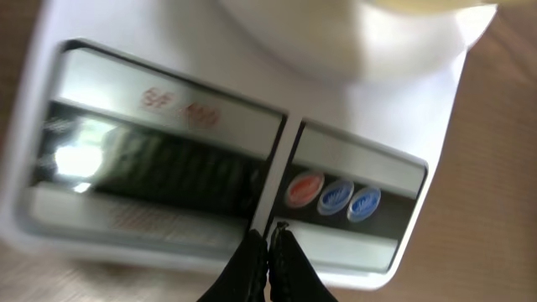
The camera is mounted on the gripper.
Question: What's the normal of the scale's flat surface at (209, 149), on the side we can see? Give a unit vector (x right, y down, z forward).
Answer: [0.32, 0.18, -0.93]

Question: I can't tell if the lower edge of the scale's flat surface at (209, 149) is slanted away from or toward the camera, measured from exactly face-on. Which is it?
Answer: away from the camera

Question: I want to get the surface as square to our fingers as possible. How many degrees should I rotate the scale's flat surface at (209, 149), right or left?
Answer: turn it left by 20 degrees

